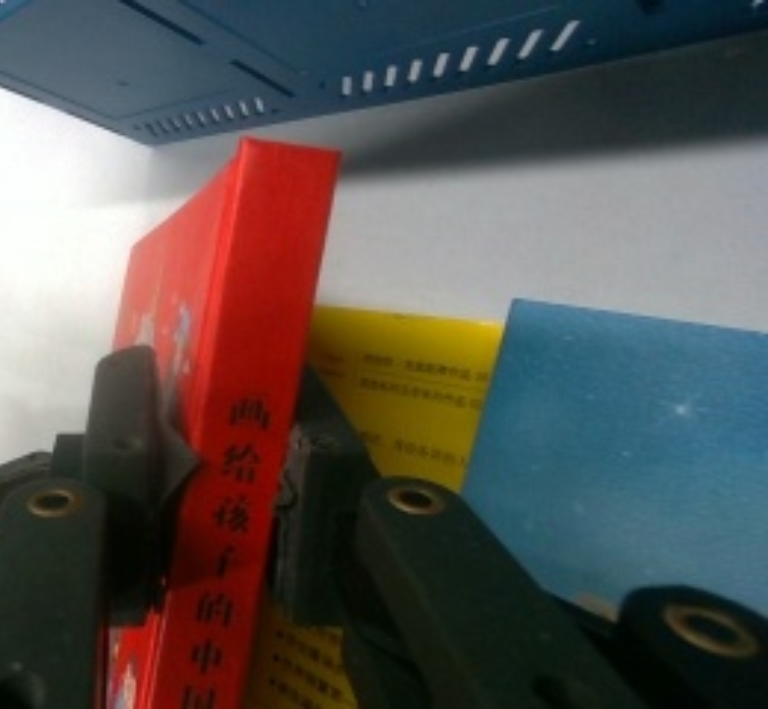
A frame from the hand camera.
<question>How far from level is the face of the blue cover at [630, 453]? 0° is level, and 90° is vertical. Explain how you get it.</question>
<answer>Normal (right, down, forward): [-0.47, -0.11, -0.88]
Up: [-0.50, -0.10, -0.86]
Result: 2°</answer>
